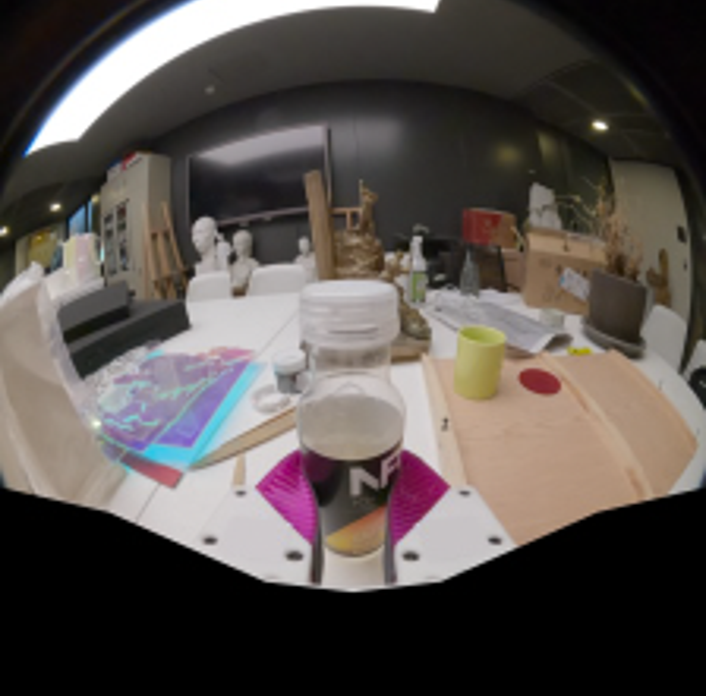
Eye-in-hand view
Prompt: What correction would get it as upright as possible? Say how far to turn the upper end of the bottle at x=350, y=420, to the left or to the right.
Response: turn it left by 4°

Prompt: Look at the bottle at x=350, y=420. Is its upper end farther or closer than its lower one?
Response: closer

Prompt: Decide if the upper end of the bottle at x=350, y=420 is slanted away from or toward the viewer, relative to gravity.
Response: away

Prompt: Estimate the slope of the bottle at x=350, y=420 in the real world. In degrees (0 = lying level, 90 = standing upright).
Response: 78°

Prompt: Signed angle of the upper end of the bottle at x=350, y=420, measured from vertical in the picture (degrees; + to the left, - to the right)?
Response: 0

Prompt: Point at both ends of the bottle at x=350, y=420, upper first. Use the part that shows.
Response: x=352, y=281 and x=350, y=555

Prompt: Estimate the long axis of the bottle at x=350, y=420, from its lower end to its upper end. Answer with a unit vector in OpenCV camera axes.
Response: x=0.01, y=-0.98, z=-0.21

